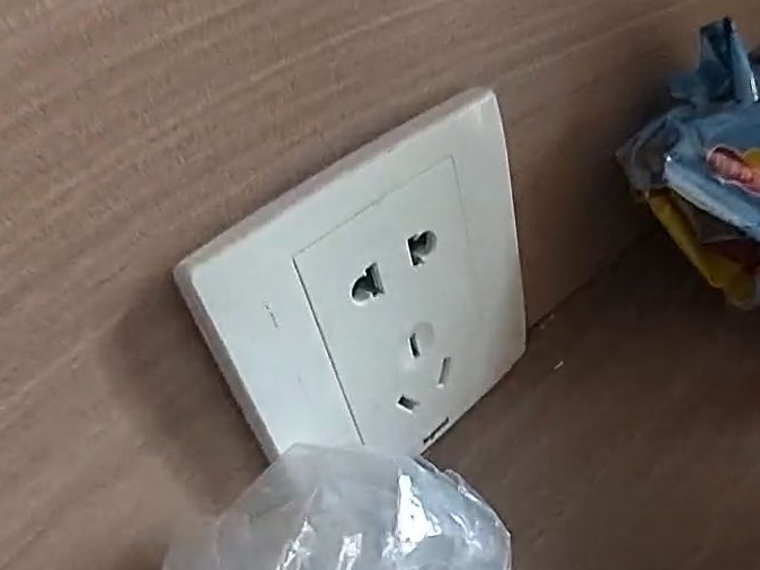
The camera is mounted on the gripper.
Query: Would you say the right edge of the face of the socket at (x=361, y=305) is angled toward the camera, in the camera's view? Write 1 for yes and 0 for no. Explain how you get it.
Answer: Normal (right, down, forward): (0.66, 0.26, -0.71)
Result: 0
